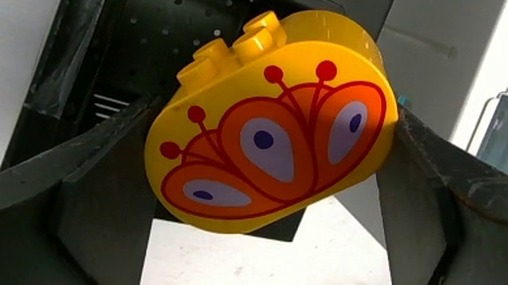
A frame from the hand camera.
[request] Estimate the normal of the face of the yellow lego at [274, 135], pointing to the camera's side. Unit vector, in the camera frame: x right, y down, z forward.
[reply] [-0.02, 0.57, -0.82]
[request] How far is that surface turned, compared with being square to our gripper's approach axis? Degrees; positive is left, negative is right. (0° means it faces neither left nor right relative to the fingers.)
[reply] -3
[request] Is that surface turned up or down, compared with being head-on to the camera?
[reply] down
